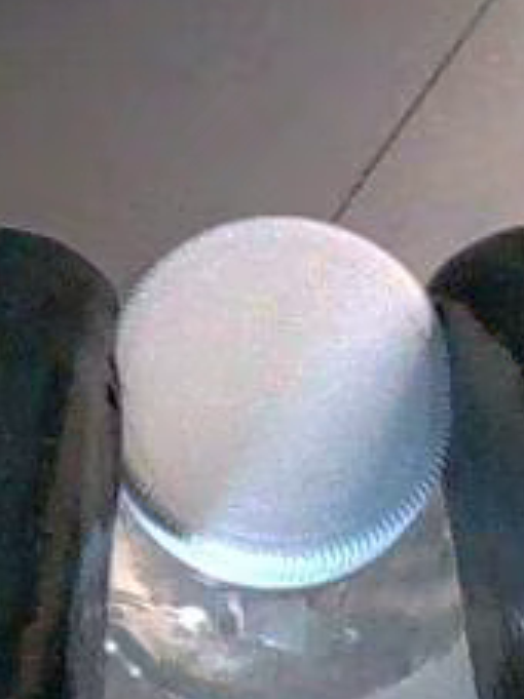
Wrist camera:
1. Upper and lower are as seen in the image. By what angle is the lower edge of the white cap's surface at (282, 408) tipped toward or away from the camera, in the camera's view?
7 deg toward.
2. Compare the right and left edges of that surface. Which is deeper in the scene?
Right.
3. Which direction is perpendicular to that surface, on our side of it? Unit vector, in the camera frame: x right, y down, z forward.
[0.15, -0.17, -0.97]
